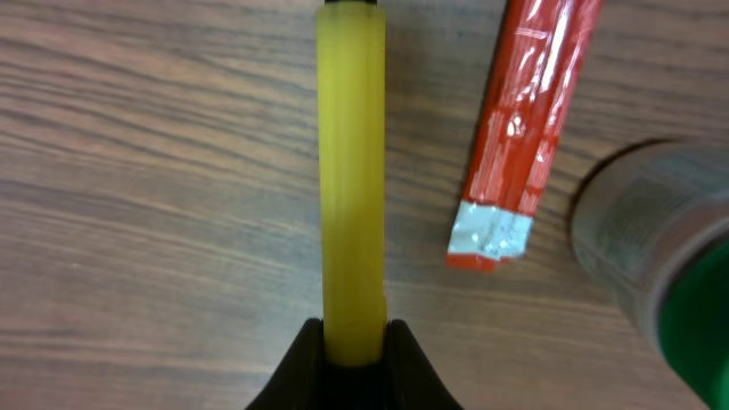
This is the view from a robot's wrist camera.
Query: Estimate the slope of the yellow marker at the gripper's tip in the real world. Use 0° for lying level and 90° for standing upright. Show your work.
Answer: Ends: upper <349, 1>; lower <354, 366>
Axis, lower to upper (right, down, forward): [-0.01, -0.98, -0.20]
Up: [-0.06, 0.41, -0.91]
Result: 13°.
